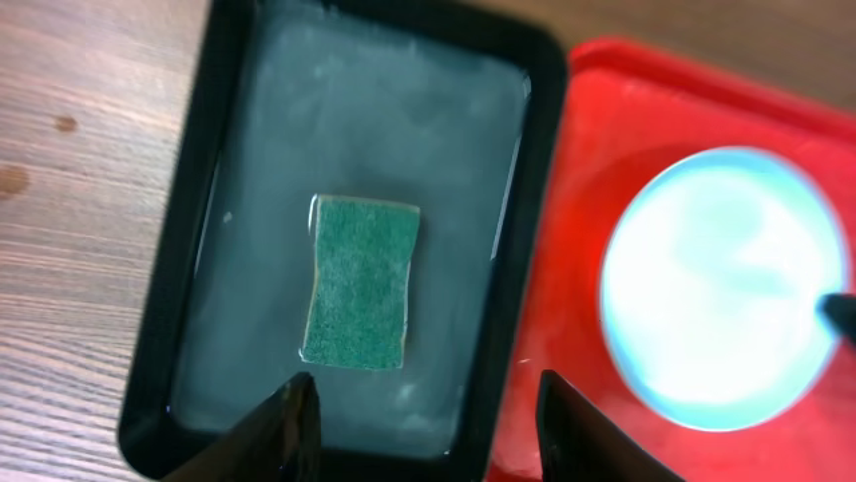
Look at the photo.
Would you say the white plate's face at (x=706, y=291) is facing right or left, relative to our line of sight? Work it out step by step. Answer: Normal (right, down, forward): x=0.15, y=0.02, z=-0.99
Result: Right.
